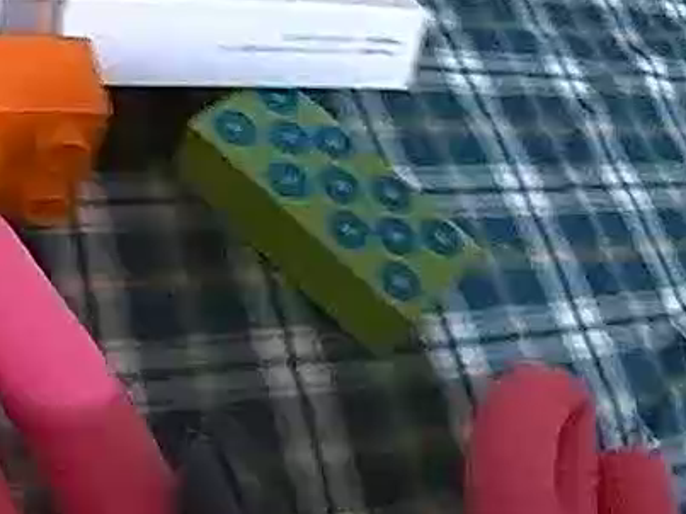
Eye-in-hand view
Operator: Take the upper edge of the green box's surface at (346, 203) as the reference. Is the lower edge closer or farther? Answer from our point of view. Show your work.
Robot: Normal (right, down, forward): x=0.39, y=-0.56, z=-0.73
Result: Closer.
